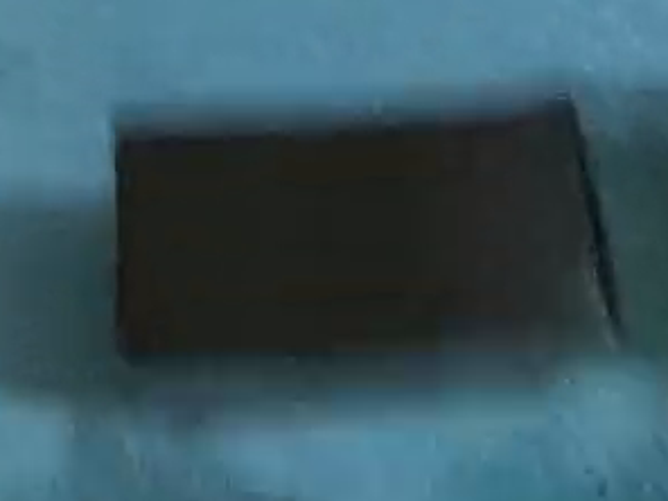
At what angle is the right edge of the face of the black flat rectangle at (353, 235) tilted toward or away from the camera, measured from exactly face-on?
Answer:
4° away
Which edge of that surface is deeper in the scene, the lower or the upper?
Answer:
upper
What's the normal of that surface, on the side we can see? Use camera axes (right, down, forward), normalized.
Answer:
x=0.05, y=-0.23, z=-0.97
